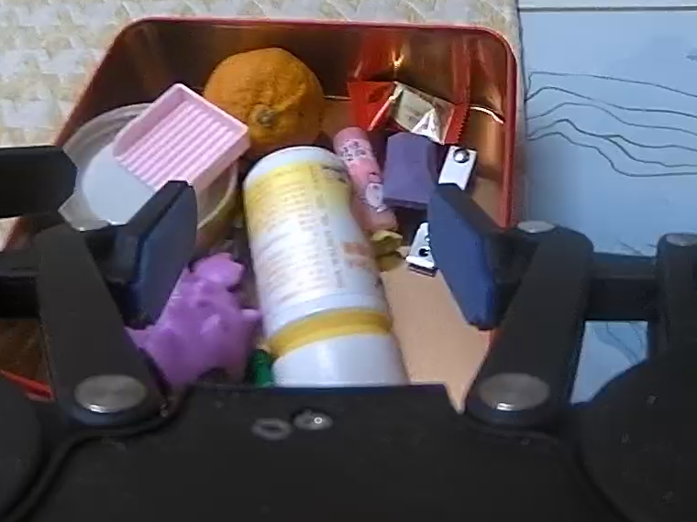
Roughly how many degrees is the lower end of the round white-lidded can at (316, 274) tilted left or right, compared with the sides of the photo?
Right by 13 degrees.
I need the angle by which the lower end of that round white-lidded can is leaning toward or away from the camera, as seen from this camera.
Toward the camera by 29 degrees.
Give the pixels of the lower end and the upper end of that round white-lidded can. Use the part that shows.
(346, 399) and (287, 148)
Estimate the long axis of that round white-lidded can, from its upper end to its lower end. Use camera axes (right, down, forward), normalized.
x=0.23, y=0.85, z=-0.48
